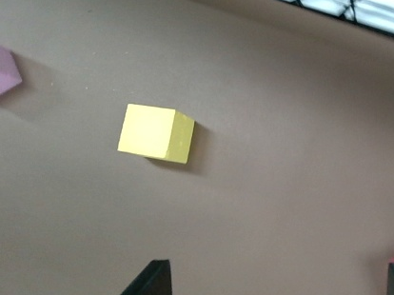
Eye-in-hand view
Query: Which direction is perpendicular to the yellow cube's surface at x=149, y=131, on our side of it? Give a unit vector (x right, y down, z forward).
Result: [-0.38, -0.14, -0.91]
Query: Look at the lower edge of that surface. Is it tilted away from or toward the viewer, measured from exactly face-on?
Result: Toward the viewer
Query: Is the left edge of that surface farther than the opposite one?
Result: Yep
